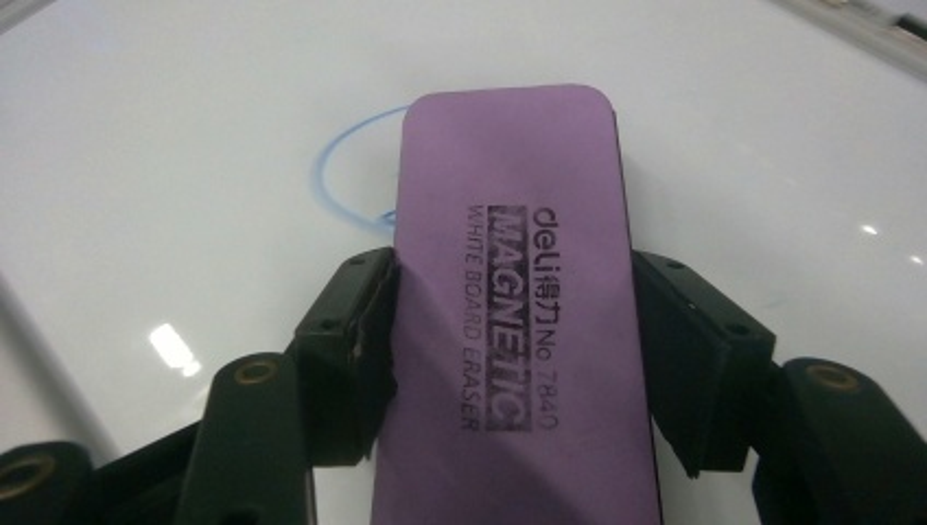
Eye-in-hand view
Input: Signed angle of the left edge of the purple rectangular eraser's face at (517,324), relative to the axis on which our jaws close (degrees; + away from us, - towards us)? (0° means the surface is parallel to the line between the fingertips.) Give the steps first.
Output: Normal (right, down, forward): (-0.10, -0.32, -0.94)
Line between the fingertips: (1.00, 0.01, 0.01)
Result: 6
